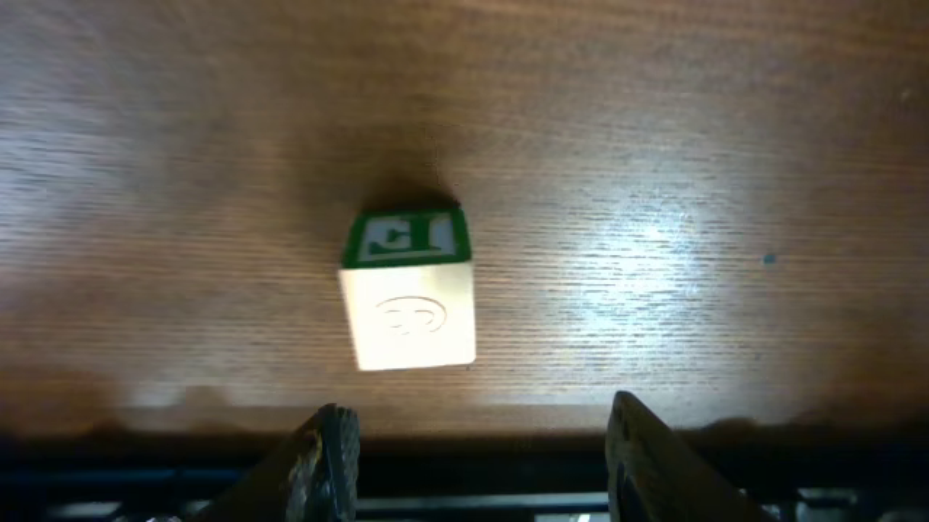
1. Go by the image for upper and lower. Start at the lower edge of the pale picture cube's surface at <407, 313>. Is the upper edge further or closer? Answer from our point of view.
closer
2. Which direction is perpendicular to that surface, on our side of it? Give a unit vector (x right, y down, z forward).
x=0.08, y=0.48, z=-0.87
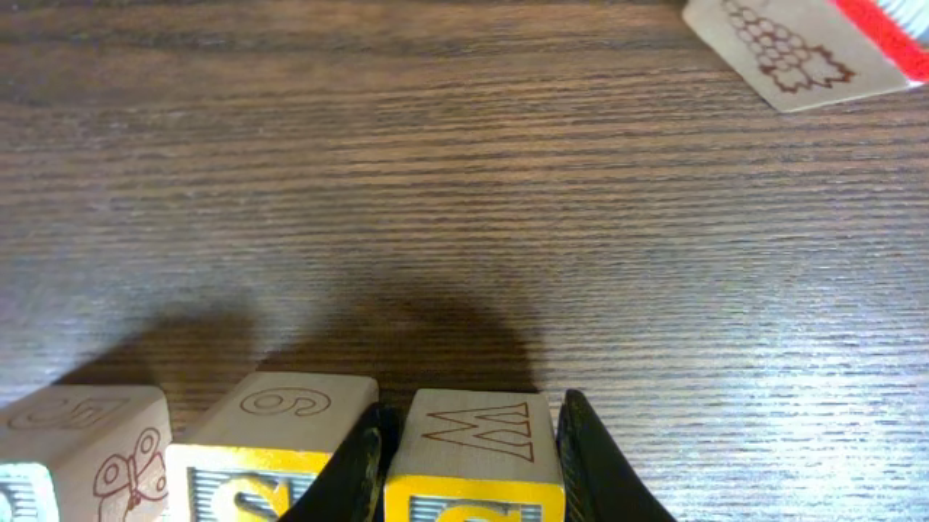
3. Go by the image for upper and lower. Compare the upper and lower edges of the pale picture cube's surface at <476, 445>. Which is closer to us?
the lower edge
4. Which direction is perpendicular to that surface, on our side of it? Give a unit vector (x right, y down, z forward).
x=0.02, y=-0.98, z=-0.22
